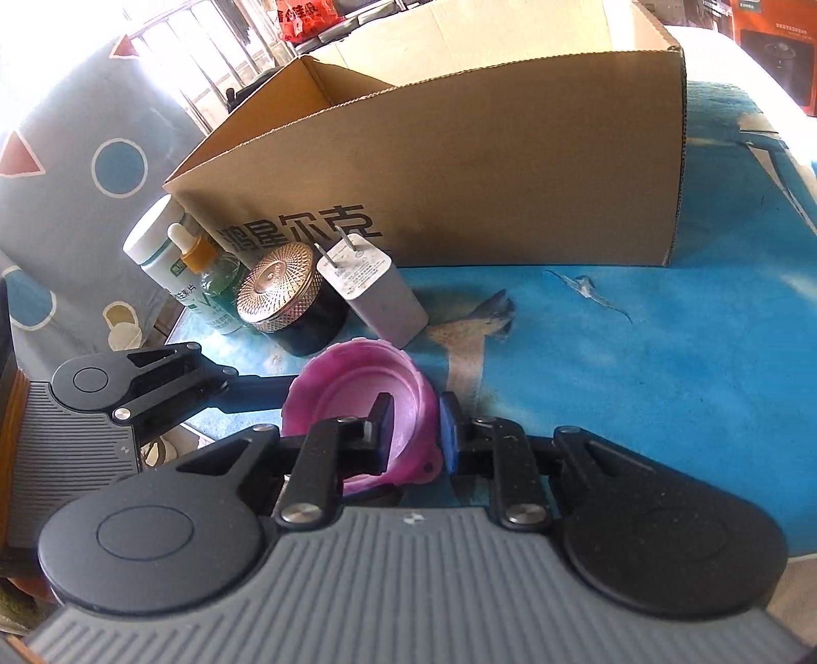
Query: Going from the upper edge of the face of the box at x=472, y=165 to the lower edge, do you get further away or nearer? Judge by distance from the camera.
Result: further away
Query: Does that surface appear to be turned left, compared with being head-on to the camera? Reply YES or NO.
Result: YES
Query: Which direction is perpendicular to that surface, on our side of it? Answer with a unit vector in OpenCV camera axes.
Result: [-0.28, 0.87, -0.41]
